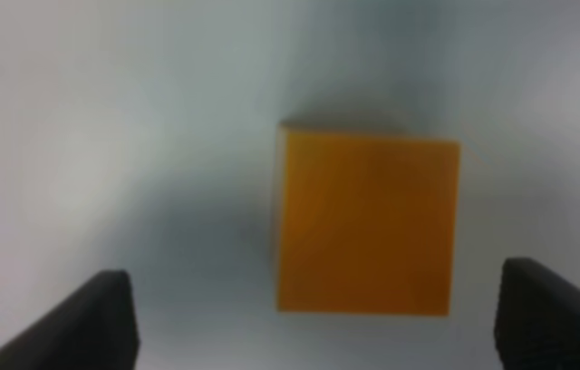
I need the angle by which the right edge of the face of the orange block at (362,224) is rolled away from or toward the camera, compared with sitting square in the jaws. 4 degrees away from the camera
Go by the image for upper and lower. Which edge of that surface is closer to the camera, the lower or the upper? the upper edge
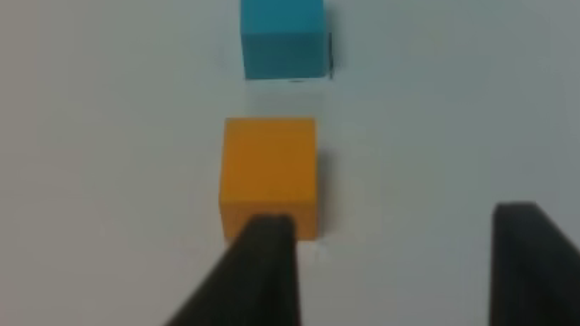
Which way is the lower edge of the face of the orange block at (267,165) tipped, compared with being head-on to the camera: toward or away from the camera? toward the camera
